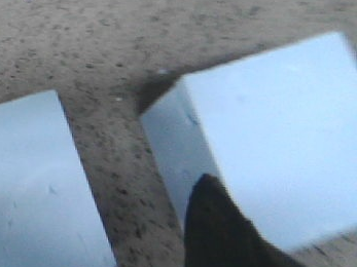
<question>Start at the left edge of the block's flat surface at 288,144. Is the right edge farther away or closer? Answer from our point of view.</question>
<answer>Farther away.</answer>
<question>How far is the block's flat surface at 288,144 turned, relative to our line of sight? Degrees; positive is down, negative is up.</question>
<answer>-14</answer>
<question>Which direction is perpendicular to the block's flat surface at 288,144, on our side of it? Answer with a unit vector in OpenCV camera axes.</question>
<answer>x=0.31, y=-0.23, z=-0.92</answer>
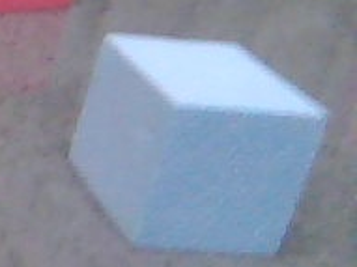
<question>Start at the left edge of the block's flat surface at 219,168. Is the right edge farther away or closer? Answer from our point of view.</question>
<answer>Farther away.</answer>
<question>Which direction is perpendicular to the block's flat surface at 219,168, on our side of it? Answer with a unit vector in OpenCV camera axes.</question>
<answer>x=0.45, y=0.46, z=-0.76</answer>
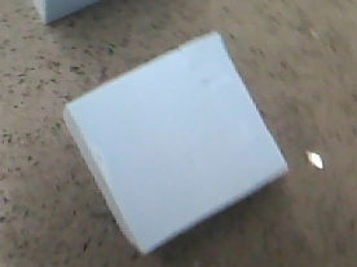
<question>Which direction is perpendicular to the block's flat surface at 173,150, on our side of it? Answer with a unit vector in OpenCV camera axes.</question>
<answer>x=0.20, y=-0.03, z=-0.98</answer>
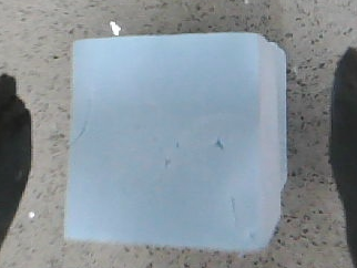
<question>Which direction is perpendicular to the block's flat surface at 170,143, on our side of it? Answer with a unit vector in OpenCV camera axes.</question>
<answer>x=-0.25, y=0.10, z=-0.96</answer>
